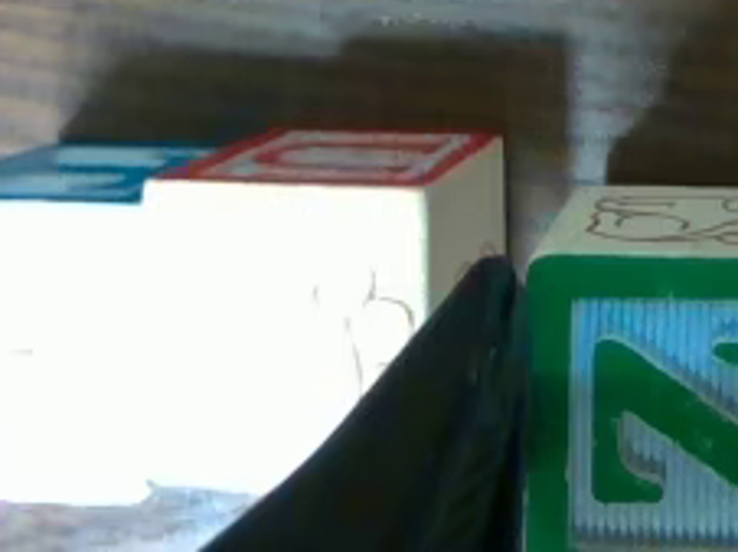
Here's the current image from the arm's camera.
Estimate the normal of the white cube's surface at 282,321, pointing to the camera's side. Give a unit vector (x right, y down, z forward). (-0.34, 0.31, -0.89)
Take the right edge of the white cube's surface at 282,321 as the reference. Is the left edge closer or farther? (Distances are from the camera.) Farther.
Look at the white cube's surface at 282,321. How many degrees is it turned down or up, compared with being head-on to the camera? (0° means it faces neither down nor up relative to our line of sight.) Down by 21°.
